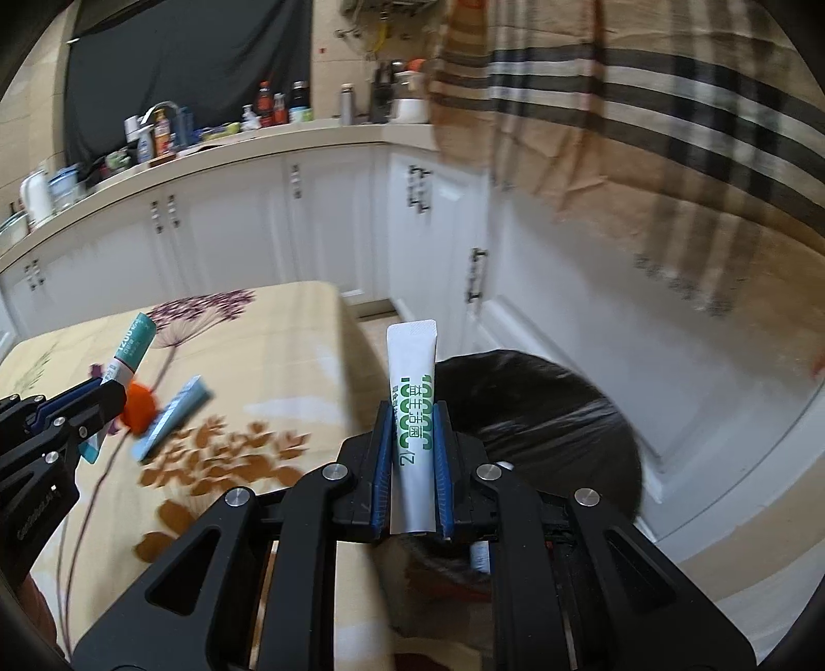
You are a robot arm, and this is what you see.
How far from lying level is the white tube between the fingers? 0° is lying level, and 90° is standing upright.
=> 10°
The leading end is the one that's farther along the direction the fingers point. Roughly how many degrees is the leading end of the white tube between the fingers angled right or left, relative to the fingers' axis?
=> left by 2°
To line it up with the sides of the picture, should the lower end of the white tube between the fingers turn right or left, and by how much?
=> turn it left by 2°
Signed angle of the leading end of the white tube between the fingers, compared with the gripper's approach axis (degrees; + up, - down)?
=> 33
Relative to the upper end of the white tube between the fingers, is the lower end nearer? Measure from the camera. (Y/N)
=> Y
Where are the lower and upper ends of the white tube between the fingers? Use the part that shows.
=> (415, 533) and (409, 320)
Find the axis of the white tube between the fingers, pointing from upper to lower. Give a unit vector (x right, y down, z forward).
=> [0.02, 0.75, -0.66]
